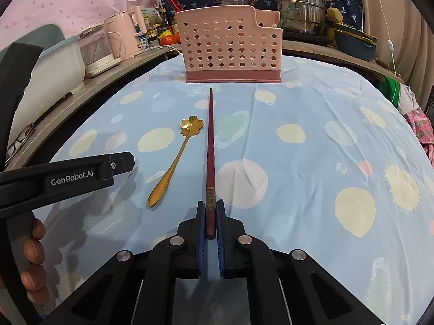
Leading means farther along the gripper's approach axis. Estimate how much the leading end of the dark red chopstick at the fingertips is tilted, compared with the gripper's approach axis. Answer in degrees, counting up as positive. 31
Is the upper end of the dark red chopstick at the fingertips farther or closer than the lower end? Farther.
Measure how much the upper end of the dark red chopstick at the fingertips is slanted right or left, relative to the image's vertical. 0°.
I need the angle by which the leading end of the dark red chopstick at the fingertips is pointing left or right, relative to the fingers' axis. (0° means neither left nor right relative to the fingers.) 0°.
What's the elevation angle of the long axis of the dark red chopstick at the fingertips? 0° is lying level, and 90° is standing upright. 2°.
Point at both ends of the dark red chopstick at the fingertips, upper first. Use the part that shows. 210,88 and 210,239
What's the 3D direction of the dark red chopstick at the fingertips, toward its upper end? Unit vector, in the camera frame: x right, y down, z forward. [-0.02, -0.71, 0.71]
